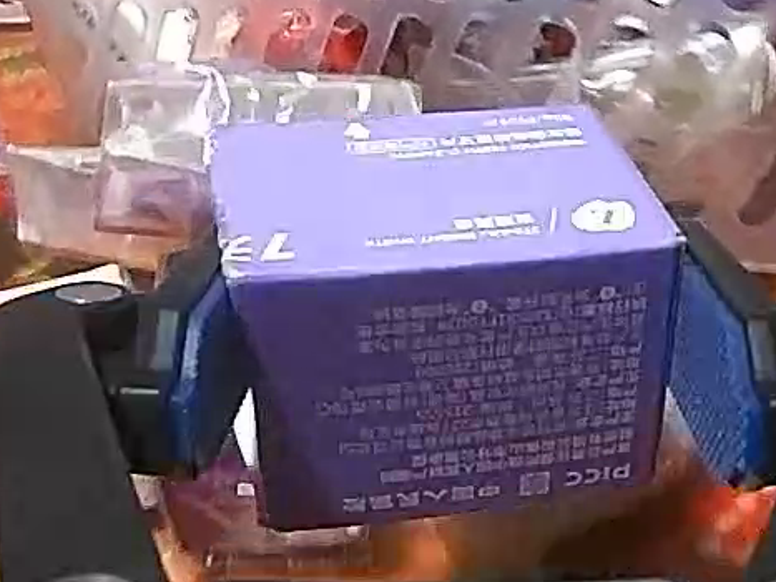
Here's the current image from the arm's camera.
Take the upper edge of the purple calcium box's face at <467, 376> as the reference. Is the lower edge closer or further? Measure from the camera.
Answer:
Further.
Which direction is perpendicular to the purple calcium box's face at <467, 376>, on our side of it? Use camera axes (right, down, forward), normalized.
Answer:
(0.07, 0.51, -0.86)
